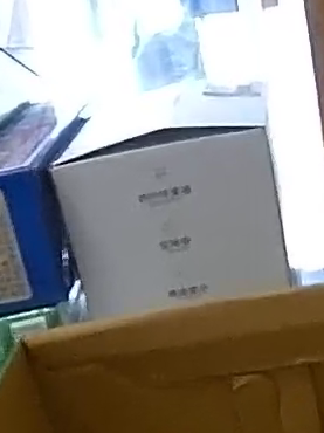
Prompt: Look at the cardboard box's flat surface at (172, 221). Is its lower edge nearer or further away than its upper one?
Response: further away

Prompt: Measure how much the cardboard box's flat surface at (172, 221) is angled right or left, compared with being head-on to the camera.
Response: 3° left

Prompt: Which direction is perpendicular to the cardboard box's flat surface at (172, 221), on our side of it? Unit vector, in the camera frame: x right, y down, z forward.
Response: (-0.06, 0.31, -0.95)

